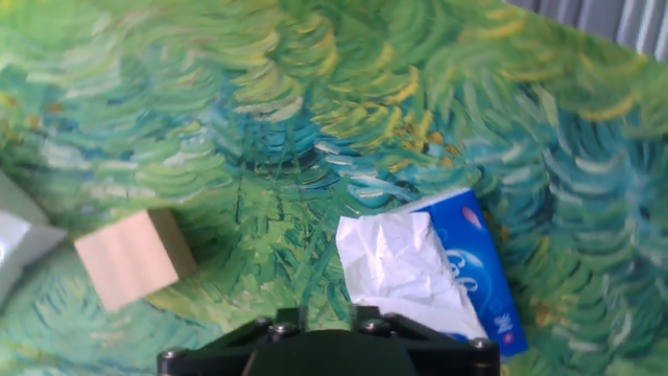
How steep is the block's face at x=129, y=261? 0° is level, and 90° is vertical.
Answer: 2°
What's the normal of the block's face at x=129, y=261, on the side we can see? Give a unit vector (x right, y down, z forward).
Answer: (0.01, -0.01, -1.00)
